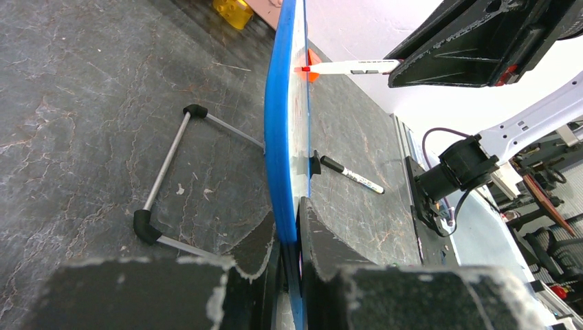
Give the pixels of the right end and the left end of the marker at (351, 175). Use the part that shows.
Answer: (384, 192) and (320, 158)
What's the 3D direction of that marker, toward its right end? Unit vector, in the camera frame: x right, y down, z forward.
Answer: [0.77, 0.37, 0.51]
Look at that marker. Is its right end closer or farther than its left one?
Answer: farther
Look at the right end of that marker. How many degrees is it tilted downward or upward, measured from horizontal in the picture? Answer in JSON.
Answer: {"direction": "down", "degrees": 28}
